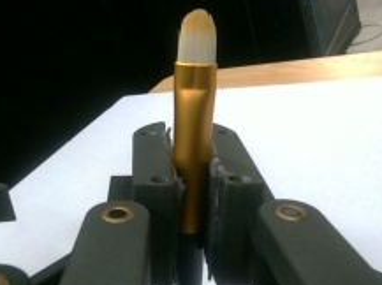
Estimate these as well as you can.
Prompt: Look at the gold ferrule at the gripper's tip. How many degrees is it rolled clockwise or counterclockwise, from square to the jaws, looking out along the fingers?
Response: 0 degrees

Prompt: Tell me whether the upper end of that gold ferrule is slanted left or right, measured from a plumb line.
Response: Right

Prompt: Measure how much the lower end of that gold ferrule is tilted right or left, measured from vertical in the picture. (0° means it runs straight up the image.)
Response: Left by 1 degree

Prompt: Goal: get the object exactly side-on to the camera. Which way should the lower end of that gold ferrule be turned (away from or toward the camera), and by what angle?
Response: Turn it toward the camera by 5 degrees

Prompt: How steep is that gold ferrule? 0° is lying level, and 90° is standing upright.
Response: 57 degrees

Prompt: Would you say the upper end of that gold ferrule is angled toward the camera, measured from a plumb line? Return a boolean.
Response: False

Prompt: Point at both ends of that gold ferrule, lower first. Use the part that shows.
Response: (192, 232) and (195, 62)

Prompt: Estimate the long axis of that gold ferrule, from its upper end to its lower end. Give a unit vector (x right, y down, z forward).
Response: [-0.01, 1.00, 0.07]

